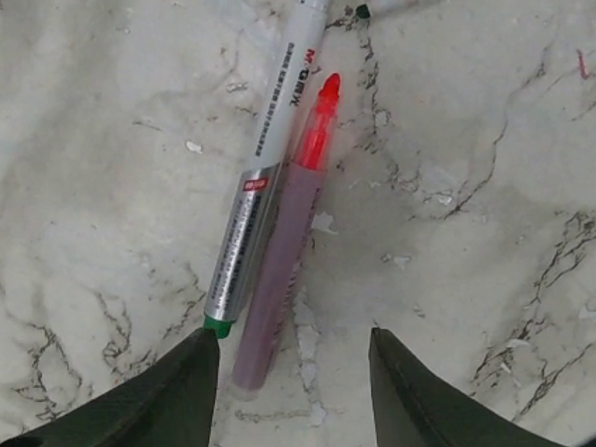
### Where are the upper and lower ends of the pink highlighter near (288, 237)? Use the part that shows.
(335, 73) and (243, 397)

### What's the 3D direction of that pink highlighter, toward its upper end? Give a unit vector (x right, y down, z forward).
[0.27, -0.93, -0.23]

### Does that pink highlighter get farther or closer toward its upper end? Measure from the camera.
closer

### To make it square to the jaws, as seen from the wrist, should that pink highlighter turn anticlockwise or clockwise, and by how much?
turn it 19 degrees anticlockwise

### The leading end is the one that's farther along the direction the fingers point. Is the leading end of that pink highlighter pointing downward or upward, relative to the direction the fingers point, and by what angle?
58 degrees up

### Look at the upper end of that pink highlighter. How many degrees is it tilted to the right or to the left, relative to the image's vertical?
16 degrees right

